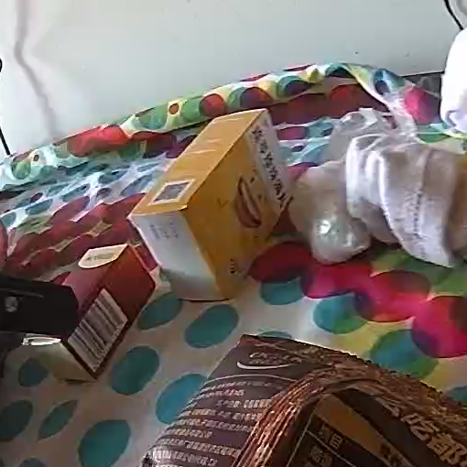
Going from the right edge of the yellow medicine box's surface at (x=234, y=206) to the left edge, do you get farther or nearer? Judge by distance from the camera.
nearer

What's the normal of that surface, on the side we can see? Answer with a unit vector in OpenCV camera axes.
x=0.84, y=-0.05, z=-0.55

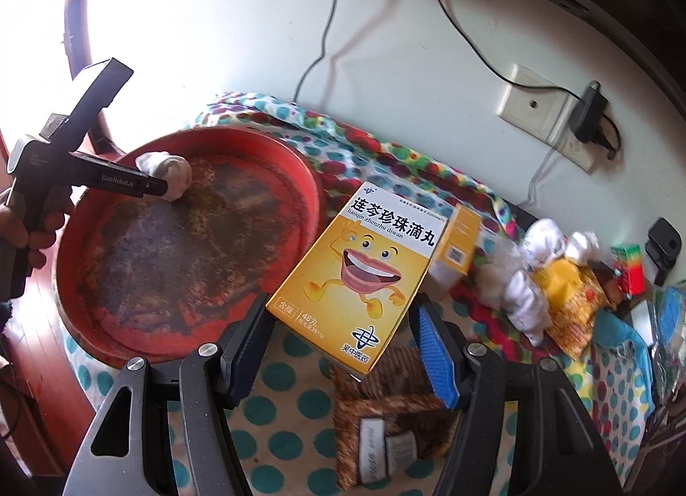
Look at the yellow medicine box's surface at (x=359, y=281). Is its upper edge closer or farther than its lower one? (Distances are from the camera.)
farther

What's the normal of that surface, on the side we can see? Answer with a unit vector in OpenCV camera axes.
x=-0.02, y=-0.51, z=-0.86

